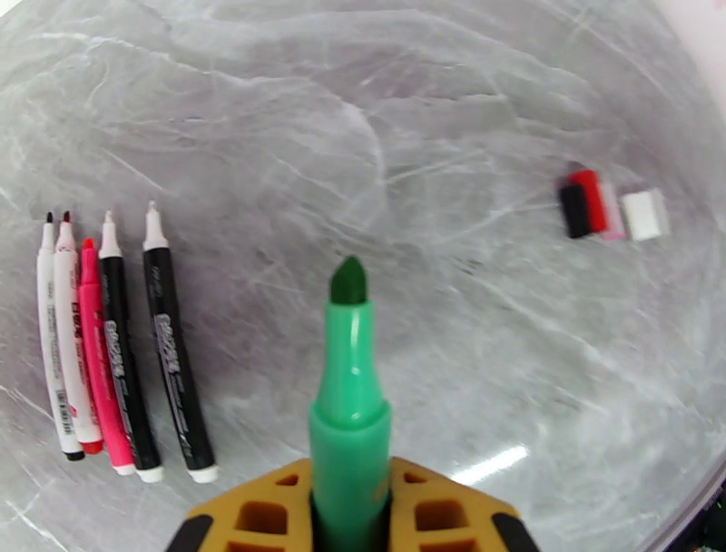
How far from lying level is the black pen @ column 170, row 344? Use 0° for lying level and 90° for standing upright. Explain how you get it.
Ends: upper column 151, row 201; lower column 208, row 482
Axis, lower to upper (right, down, forward): [-0.23, -0.97, 0.11]
Up: [0.13, -0.13, -0.98]
Result: 1 degree
